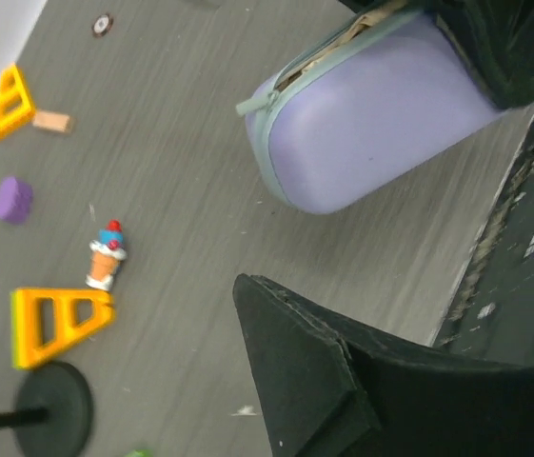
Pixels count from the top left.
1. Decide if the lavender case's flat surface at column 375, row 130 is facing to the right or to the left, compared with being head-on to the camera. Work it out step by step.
Normal (right, down, forward): (0.39, 0.48, -0.79)
Result: To the right
